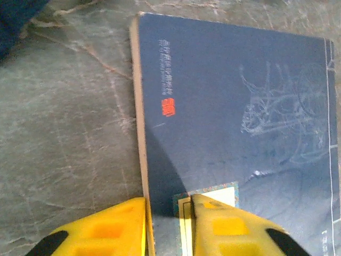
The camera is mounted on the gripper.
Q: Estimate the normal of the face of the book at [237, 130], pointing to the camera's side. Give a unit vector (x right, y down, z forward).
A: (0.41, 0.02, -0.91)
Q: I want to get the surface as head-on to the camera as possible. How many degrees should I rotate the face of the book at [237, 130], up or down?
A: Turn it 2° up.
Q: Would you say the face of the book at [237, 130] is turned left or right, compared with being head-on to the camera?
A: Right.
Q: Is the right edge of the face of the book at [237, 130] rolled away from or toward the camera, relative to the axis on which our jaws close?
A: Away.
